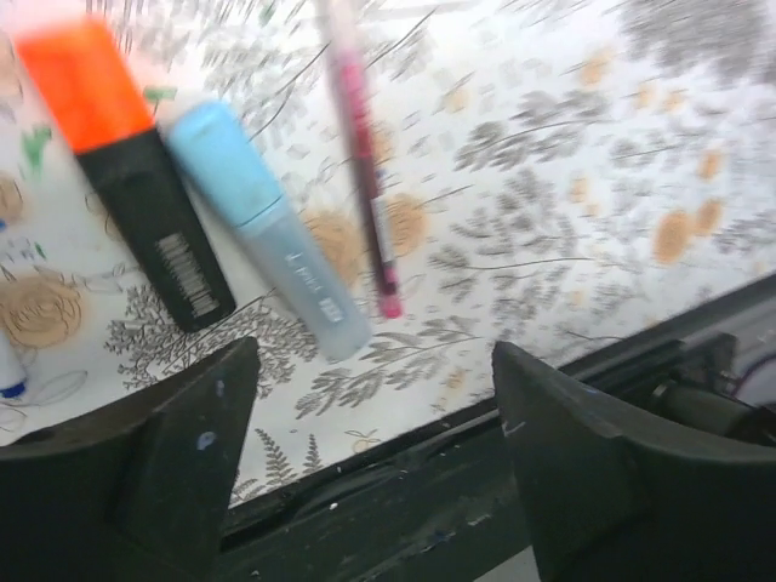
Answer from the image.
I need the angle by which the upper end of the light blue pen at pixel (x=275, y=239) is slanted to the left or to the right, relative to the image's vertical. 35° to the left
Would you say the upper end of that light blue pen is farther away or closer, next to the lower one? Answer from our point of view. Closer
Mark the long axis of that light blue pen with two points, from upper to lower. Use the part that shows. (x=186, y=112) and (x=355, y=352)
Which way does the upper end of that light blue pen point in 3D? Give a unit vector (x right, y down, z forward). [-0.42, -0.72, -0.56]
